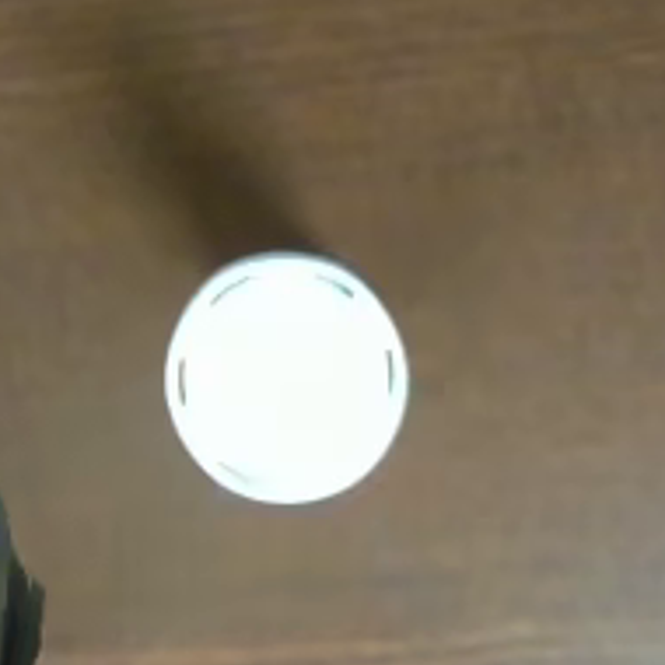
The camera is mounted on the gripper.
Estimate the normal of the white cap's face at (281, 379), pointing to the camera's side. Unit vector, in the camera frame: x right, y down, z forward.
[0.03, 0.06, -1.00]
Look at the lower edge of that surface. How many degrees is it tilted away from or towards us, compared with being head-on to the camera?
6° away
